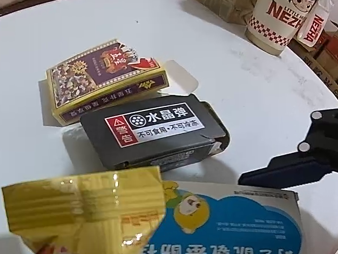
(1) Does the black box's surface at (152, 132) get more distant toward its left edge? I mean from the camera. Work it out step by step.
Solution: Normal (right, down, forward): x=0.27, y=-0.63, z=-0.73
Result: no
